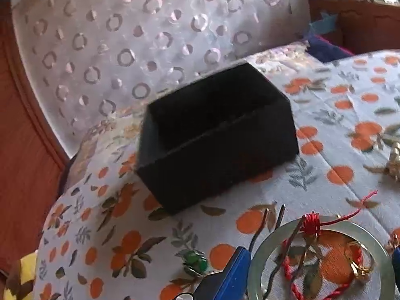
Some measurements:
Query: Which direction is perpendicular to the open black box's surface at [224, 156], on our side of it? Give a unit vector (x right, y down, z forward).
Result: x=0.14, y=0.54, z=-0.83
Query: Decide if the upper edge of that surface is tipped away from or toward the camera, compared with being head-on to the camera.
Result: Toward
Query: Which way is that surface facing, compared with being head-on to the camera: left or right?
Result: Right
